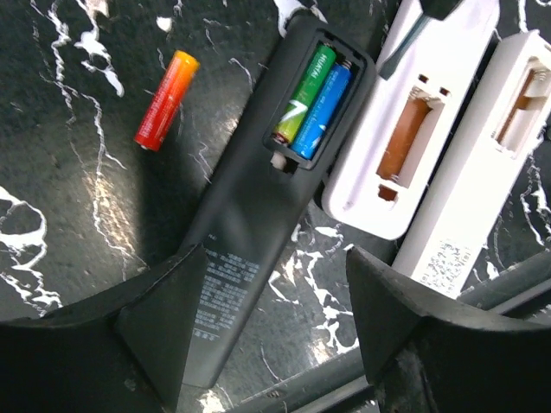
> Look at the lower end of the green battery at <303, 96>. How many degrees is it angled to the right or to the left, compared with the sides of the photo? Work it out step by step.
Ends: lower <280, 142>; upper <329, 46>
Result: 28° left
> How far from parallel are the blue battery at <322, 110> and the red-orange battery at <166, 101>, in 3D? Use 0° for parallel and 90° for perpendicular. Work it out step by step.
Ends: upper <347, 61>; lower <300, 155>
Axis, lower to upper (right, down, forward): x=0.45, y=-0.89, z=-0.06
Other ends: upper <188, 54>; lower <145, 147>
Other axis, lower to upper: x=0.45, y=-0.89, z=-0.09
Result: 2°
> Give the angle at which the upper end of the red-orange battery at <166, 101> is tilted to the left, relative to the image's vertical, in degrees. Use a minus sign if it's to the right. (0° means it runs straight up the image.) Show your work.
Ends: upper <188, 54>; lower <145, 147>
Result: -25
